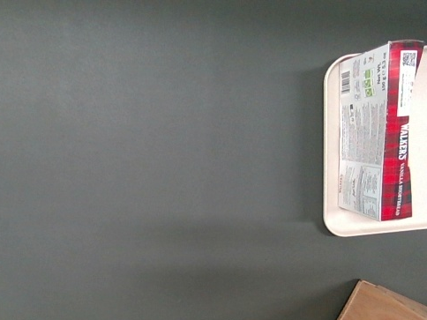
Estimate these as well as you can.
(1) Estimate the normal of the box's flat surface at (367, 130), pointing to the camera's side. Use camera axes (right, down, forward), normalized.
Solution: [-0.98, 0.08, -0.15]
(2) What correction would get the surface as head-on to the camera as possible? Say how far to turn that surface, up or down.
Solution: Turn it up by 4°.
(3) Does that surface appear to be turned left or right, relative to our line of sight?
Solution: Left.
